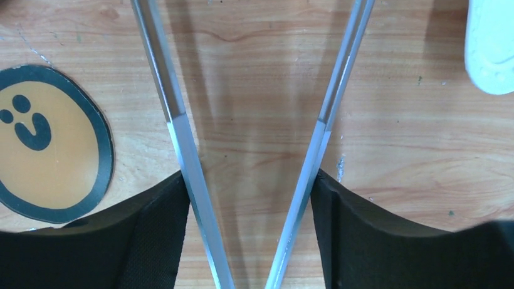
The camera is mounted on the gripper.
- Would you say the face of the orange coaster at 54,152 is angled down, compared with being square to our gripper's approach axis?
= No.
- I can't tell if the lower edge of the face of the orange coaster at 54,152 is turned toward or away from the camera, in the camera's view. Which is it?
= Away.
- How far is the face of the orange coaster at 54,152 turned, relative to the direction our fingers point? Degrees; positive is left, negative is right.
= 2
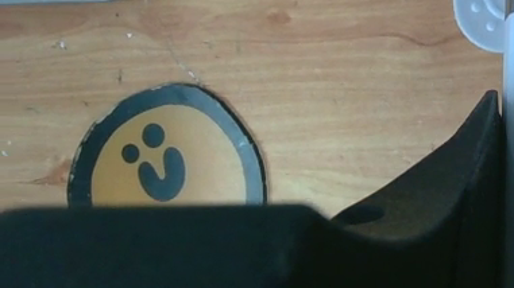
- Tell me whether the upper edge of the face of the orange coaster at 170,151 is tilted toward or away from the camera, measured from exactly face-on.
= Toward.
